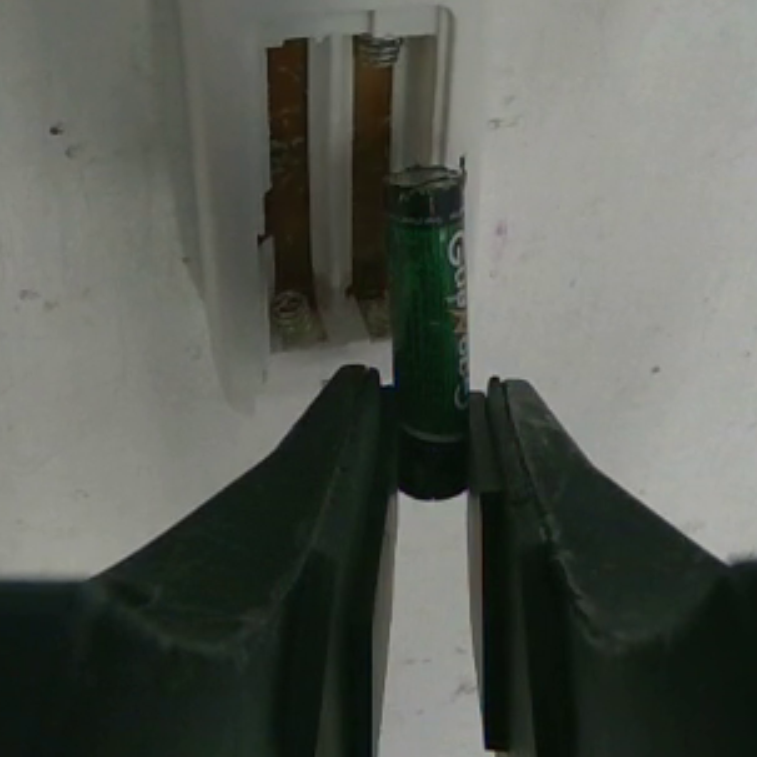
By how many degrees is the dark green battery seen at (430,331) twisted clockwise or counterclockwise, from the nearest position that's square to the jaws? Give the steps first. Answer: Ends: upper (422,165); lower (437,500)
Axis, lower to upper (right, down, forward): (-0.06, -0.90, -0.43)
Fingers: (0.04, -0.83, 0.55)
Result: CCW by 2°
